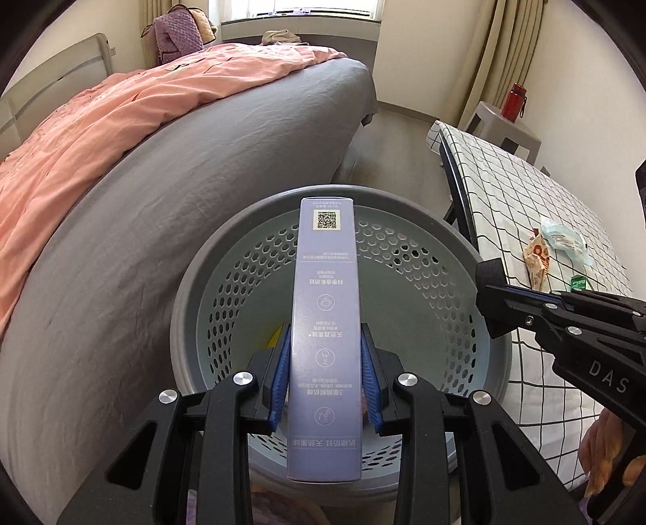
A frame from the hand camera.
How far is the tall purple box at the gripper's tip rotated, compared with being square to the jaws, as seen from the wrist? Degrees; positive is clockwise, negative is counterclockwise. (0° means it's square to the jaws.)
0

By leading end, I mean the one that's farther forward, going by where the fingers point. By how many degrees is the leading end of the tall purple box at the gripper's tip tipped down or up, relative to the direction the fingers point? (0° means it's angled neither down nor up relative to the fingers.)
up by 46°

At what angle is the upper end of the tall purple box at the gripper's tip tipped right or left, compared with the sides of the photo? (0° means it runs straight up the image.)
0°

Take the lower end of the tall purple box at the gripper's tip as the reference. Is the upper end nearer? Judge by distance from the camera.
nope

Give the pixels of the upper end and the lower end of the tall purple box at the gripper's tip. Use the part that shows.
<325, 197> and <325, 482>

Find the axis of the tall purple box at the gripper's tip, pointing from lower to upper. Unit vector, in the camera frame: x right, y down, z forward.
x=0.01, y=-0.85, z=0.52

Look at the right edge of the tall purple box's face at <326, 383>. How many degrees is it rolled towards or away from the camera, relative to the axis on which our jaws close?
towards the camera by 2°

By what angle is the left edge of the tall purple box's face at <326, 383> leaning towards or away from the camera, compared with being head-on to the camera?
0°

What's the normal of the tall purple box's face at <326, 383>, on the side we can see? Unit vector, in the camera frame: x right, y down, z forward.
x=-0.02, y=-0.53, z=-0.85

